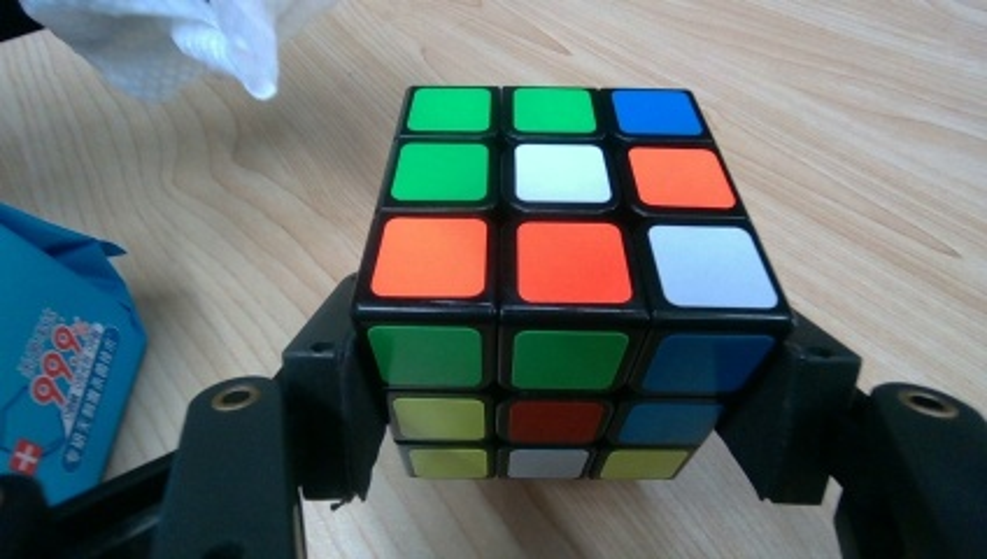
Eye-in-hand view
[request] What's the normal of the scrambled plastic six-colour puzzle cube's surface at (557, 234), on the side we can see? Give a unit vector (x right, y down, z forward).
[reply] (0.02, -0.58, -0.81)
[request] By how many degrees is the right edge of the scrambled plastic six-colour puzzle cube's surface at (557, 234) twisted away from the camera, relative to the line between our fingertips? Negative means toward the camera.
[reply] 0
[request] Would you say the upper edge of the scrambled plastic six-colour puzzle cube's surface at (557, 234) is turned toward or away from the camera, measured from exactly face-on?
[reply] Away
